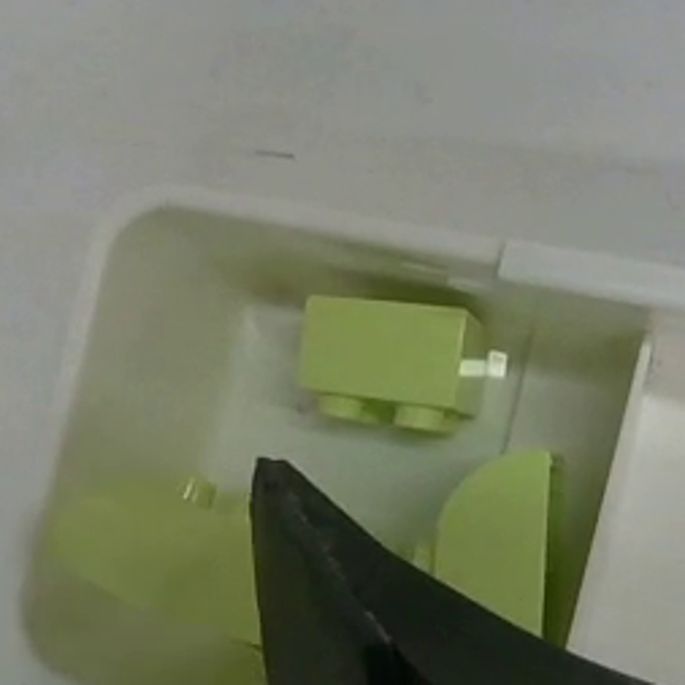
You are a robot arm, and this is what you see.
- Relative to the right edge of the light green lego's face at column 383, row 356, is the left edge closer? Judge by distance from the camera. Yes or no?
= No.
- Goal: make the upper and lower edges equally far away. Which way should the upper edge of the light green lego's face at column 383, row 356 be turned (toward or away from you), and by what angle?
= Turn it 3° toward me.
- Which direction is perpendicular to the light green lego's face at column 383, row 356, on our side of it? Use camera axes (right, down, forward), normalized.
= (-0.27, -0.07, -0.96)
